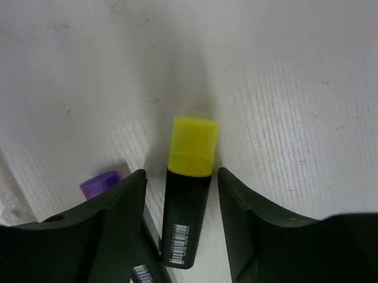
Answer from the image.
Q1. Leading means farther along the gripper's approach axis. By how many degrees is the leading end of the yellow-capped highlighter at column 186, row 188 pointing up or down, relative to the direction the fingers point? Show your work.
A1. Ends: upper column 197, row 118; lower column 175, row 267
Axis, lower to upper (right, down, forward): [0.13, -0.96, -0.25]
Fingers: [0.00, -0.76, 0.65]
Result: 55 deg up

